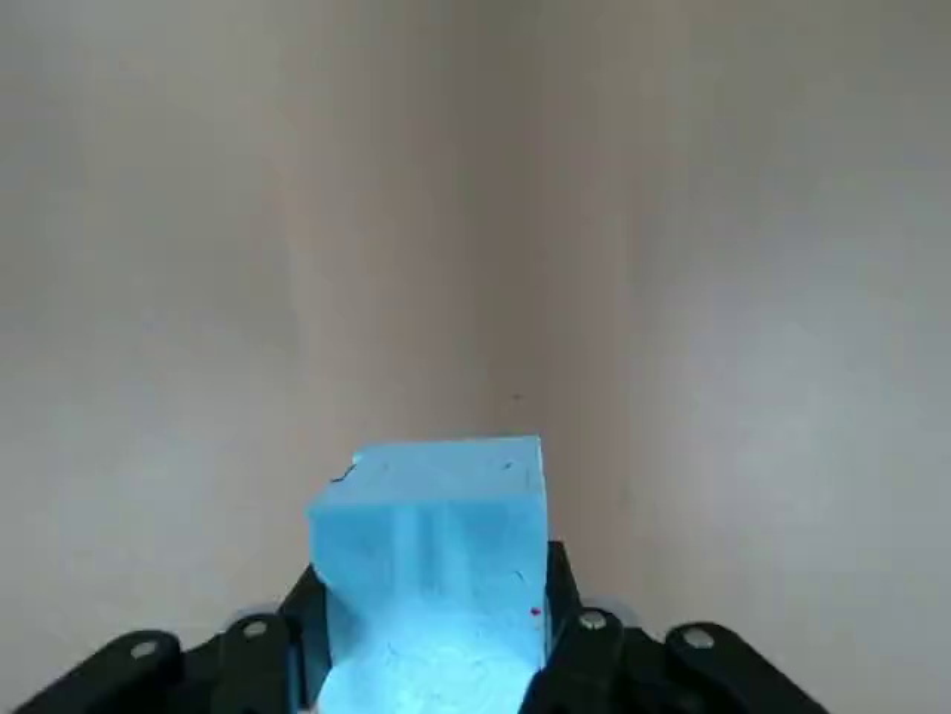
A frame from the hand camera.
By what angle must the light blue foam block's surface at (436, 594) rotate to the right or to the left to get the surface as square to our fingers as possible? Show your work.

Normal (right, down, forward): [-0.06, 0.04, -1.00]
Fingers: [0.01, -0.11, 0.99]
Result: Turn it right by 3 degrees

